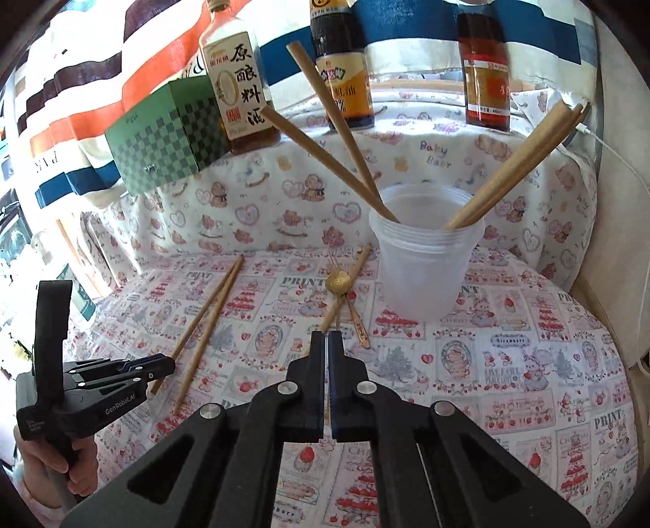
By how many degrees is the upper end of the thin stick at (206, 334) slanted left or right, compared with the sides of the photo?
right by 23 deg
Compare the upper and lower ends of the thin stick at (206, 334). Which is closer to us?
the lower end
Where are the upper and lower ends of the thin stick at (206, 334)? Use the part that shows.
(243, 256) and (176, 414)
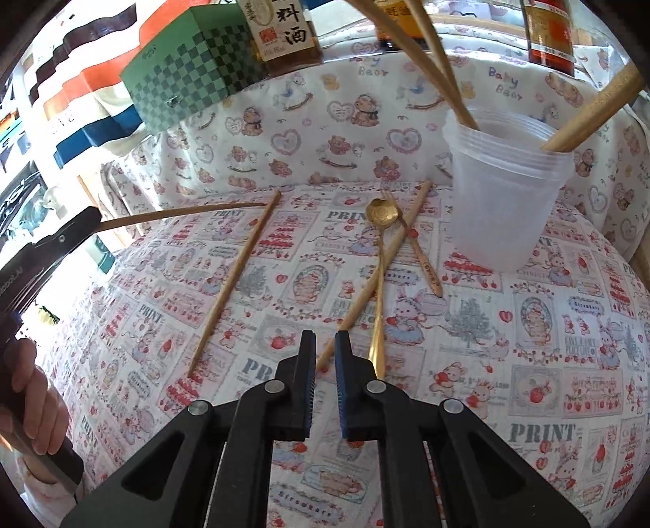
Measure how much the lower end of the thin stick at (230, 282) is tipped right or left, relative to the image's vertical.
left by 26 deg
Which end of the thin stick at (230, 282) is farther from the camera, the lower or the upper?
the upper end
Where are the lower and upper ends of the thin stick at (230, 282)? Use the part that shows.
(189, 377) and (280, 191)
